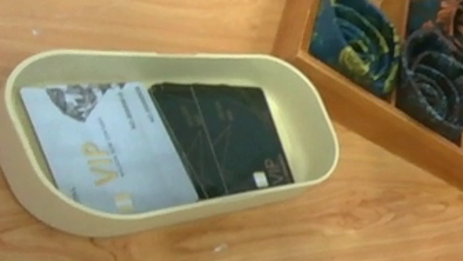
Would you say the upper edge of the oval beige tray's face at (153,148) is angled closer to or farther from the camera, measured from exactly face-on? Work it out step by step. Normal (right, down, forward): x=0.46, y=-0.41, z=-0.79
Result: farther
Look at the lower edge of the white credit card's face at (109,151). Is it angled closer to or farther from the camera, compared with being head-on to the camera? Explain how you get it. Normal (right, down, forward): x=0.46, y=-0.41, z=-0.79
Result: closer
